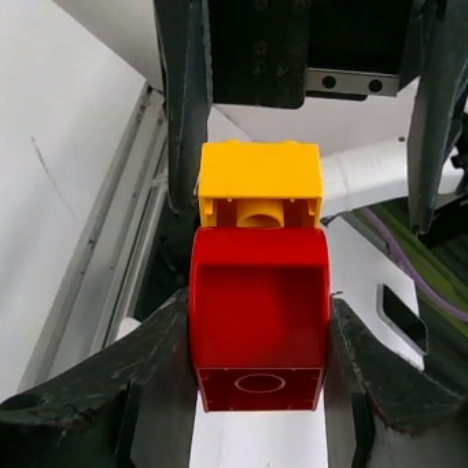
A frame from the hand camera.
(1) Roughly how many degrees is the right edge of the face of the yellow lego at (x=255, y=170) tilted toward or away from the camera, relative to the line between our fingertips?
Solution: Away from the camera by 2 degrees
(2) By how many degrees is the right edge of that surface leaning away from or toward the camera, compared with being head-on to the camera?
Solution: 0 degrees
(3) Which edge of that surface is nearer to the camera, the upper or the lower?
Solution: The lower edge
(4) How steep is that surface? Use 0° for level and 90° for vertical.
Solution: 45 degrees
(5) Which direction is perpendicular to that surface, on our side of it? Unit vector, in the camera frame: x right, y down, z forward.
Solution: x=-0.03, y=-0.57, z=-0.82
